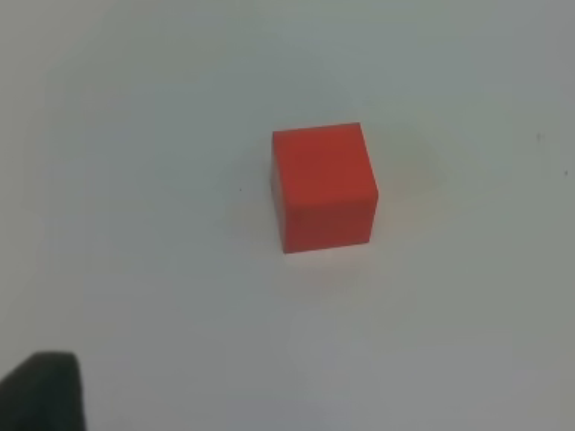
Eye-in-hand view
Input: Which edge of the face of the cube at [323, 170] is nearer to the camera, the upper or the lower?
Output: the lower edge
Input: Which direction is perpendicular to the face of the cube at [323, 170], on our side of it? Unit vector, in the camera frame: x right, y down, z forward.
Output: [-0.02, -0.50, -0.87]
